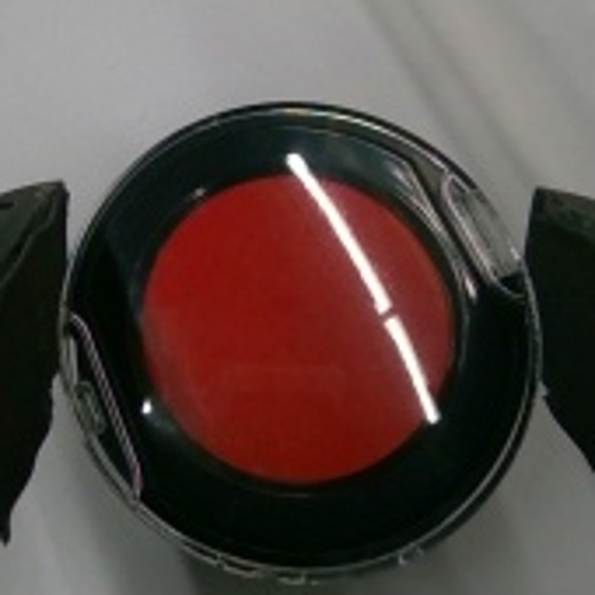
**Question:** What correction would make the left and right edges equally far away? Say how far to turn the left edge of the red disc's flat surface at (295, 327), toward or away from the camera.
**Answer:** turn it 4 deg away from the camera

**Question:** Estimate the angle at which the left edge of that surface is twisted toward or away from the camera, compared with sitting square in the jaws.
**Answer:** 2 deg away from the camera

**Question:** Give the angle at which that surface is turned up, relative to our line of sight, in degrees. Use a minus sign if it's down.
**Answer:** 11

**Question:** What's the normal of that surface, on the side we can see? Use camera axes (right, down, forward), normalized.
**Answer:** (0.06, -0.23, -0.97)

